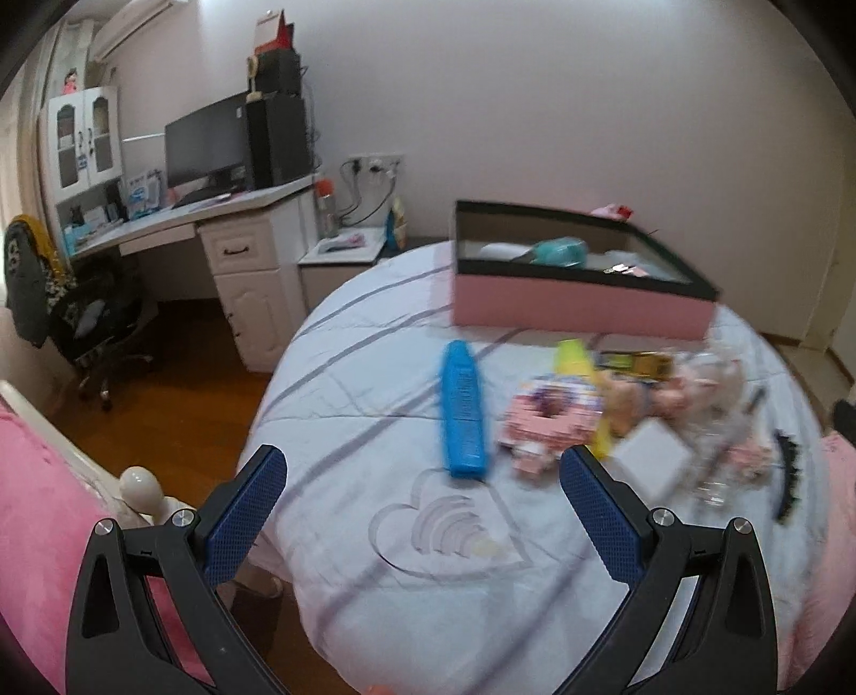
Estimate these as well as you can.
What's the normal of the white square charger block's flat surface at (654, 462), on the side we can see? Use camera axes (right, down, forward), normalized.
(0.05, -0.79, -0.61)
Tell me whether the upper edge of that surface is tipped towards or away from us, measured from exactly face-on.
Away from us
